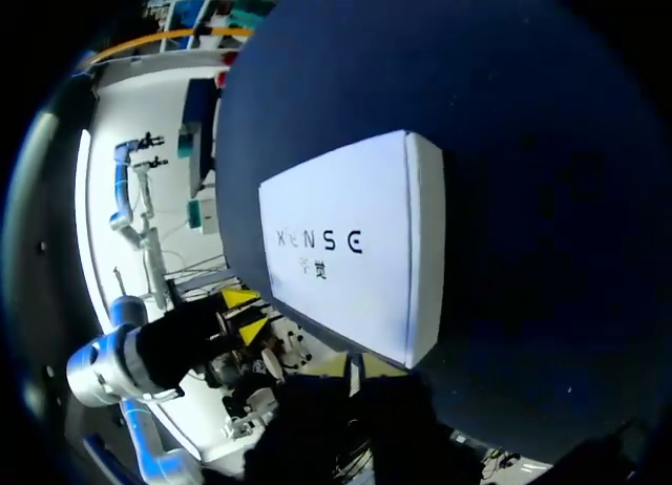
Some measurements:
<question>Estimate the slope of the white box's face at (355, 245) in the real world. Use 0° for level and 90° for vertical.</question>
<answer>0°.</answer>
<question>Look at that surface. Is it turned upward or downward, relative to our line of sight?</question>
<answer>Down.</answer>
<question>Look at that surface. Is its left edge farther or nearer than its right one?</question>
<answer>Farther.</answer>
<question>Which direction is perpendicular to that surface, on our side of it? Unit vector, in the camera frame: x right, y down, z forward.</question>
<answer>x=-0.76, y=0.18, z=-0.63</answer>
